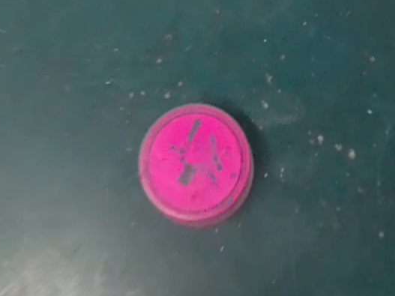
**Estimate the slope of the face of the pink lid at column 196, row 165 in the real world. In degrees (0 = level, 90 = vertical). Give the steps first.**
Normal (right, down, forward): x=-0.11, y=-0.25, z=-0.96
Up: x=-0.11, y=-0.26, z=-0.96
Result: 1 degree

